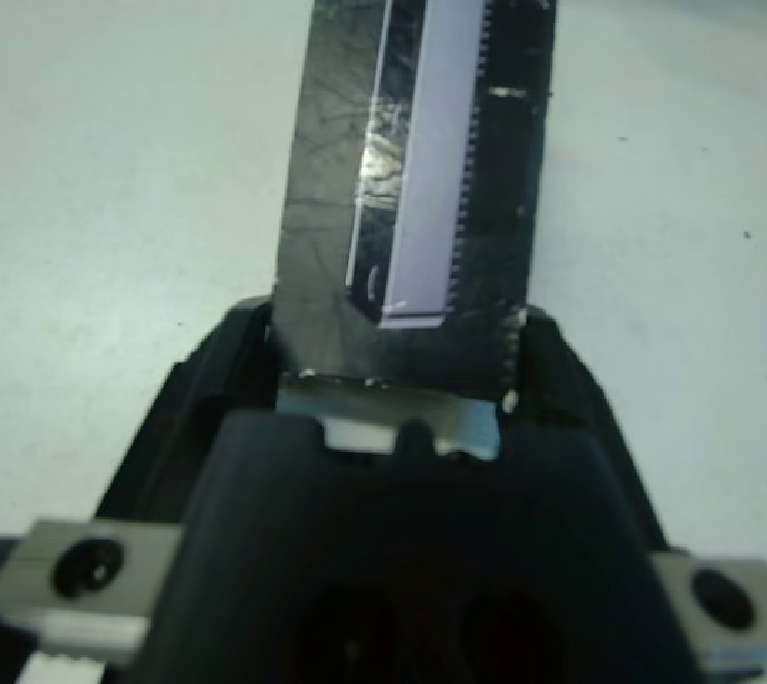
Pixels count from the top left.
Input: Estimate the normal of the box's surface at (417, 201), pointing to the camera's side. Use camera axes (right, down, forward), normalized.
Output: [-0.06, -0.12, -0.99]
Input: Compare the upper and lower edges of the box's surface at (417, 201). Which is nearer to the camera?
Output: Lower
